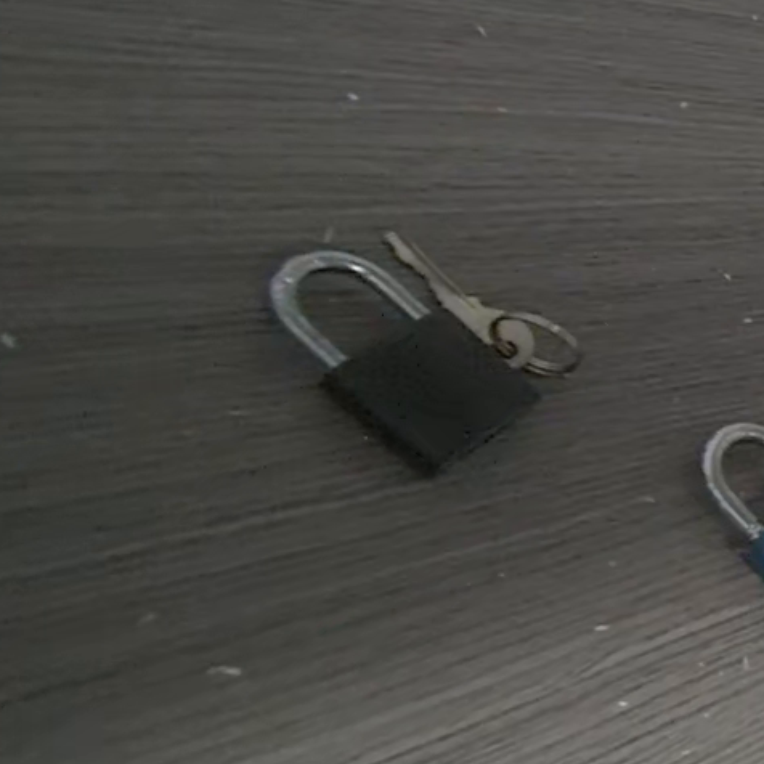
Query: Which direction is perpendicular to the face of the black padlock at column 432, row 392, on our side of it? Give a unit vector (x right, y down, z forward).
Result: x=0.28, y=-0.41, z=-0.87
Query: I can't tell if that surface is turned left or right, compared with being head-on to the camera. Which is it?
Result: right
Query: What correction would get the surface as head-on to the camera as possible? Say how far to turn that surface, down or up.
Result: turn it down by 25°
